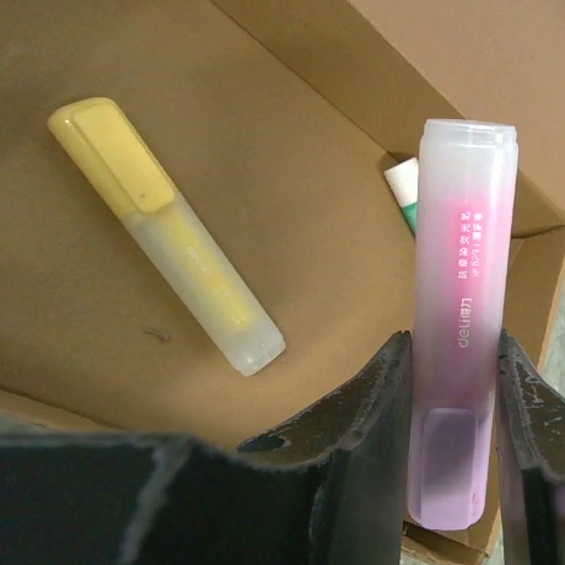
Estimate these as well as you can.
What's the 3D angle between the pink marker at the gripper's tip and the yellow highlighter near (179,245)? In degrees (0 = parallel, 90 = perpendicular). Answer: 31 deg
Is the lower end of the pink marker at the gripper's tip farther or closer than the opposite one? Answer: farther
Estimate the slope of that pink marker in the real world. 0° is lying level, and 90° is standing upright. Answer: 21 deg
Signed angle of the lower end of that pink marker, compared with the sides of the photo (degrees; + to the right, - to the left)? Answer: -4
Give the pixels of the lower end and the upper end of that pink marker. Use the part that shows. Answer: (444,530) and (473,121)
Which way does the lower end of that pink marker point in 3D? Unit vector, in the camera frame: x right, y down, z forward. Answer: x=0.02, y=0.96, z=0.29
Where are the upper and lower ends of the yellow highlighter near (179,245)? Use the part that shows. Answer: (76,102) and (266,365)
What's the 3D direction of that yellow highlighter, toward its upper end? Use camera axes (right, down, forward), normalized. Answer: x=-0.52, y=-0.83, z=-0.17
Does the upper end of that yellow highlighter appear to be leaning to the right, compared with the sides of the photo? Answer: nope
